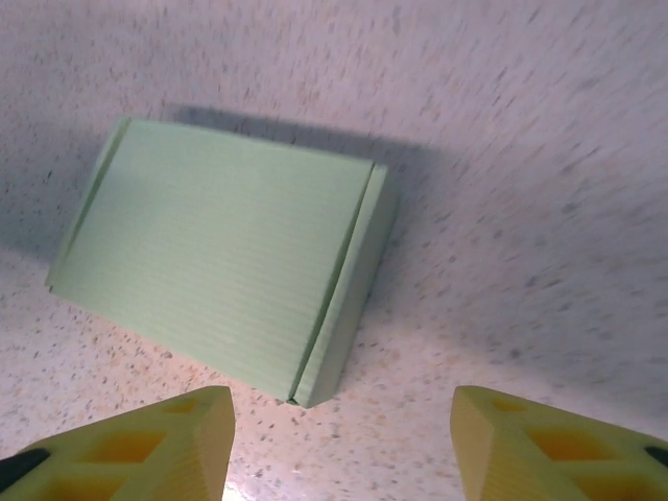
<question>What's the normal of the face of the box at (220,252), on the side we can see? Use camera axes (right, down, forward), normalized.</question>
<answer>x=-0.31, y=-0.26, z=-0.92</answer>
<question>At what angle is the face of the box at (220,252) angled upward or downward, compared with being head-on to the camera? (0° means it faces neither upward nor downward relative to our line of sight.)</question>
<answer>18° up</answer>
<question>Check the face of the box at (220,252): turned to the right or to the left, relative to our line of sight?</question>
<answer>left</answer>
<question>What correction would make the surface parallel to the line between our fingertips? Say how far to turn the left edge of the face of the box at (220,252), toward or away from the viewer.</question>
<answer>turn it 17° toward the viewer</answer>
